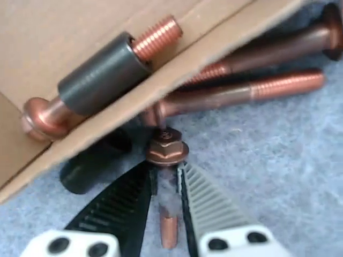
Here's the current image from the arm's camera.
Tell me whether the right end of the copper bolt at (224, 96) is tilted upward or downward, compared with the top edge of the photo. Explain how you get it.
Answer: Ends: right (324, 77); left (139, 113)
Result: Up
